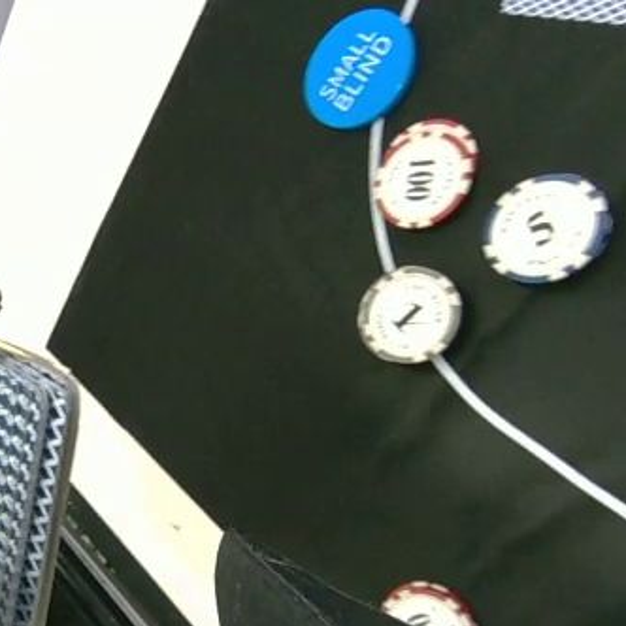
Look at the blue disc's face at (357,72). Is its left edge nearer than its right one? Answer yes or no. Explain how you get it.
Normal (right, down, forward): x=-0.46, y=-0.07, z=-0.88
Result: No.
